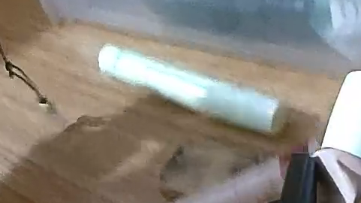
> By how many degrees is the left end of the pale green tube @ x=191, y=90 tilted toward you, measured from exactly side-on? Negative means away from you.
-37
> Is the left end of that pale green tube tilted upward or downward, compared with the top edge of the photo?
Upward
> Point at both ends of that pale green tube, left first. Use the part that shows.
x=98, y=55 and x=286, y=123
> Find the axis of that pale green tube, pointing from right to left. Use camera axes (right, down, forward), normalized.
(-0.76, -0.28, 0.58)
